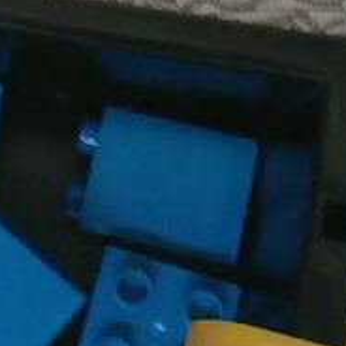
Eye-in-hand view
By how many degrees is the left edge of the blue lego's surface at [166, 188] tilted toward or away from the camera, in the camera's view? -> Toward the camera by 6°.
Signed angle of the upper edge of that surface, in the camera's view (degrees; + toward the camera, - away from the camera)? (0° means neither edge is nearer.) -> -6
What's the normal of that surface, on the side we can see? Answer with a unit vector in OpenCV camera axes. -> [0.12, -0.12, -0.99]
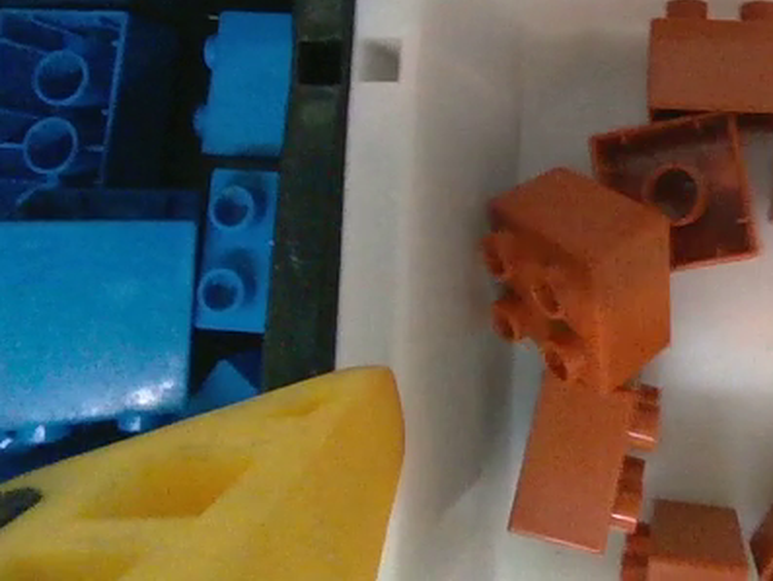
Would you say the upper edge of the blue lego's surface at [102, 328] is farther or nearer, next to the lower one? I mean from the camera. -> Nearer.
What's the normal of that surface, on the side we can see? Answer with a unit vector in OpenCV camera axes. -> [0.15, 0.27, -0.95]
